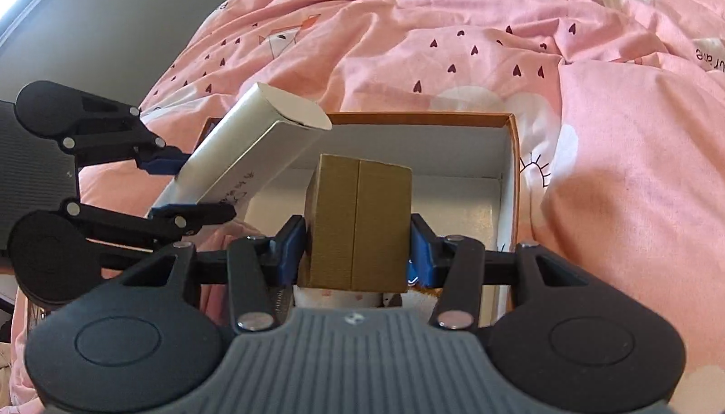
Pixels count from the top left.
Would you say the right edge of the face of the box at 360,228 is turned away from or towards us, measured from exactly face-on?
Away

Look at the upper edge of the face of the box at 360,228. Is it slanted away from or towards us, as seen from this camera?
Away

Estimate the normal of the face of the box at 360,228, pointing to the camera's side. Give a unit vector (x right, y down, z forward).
x=0.21, y=-0.21, z=-0.96

